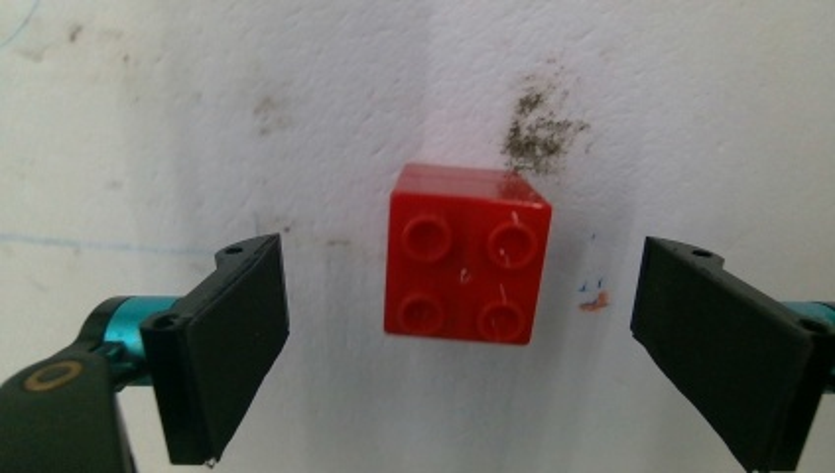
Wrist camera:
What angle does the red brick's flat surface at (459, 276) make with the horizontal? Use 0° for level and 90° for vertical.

4°

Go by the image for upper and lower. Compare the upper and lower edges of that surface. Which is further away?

Lower

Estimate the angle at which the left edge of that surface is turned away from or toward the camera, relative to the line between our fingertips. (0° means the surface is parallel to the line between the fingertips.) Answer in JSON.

{"direction": "none", "degrees": 0}

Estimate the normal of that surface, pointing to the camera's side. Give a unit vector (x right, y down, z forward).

[-0.01, 0.22, -0.98]

